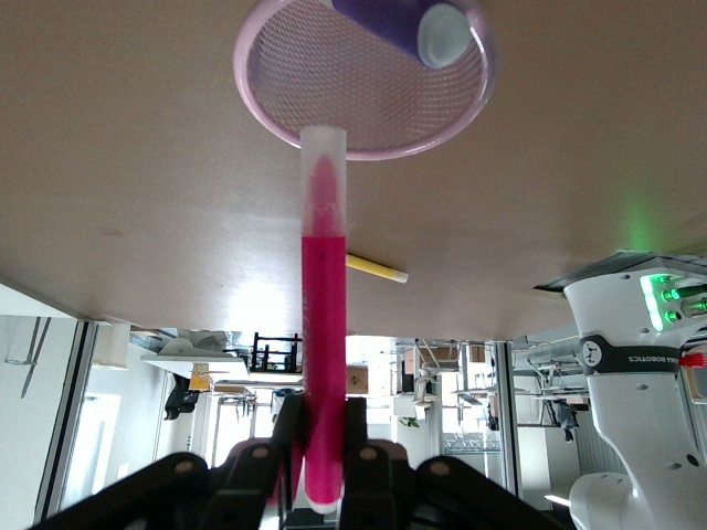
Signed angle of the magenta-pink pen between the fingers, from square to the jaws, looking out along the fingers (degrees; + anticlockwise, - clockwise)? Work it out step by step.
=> Ends: upper (322, 126); lower (325, 512)
Axis, lower to upper (right, down, forward): (0.00, -1.00, -0.09)
Fingers: (0.00, -0.11, 0.99)
Result: -1
